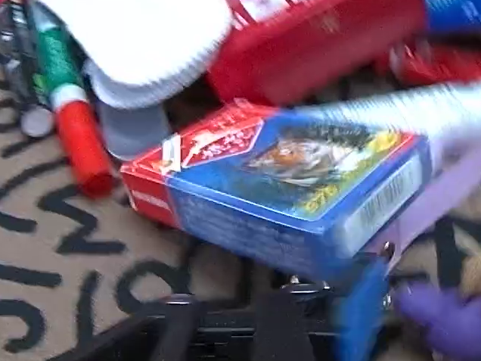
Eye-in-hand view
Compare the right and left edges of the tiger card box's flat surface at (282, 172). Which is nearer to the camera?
right
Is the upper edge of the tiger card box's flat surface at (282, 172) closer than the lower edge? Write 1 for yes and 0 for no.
0
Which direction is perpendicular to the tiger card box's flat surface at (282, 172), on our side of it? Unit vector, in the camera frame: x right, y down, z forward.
[-0.23, -0.82, -0.52]
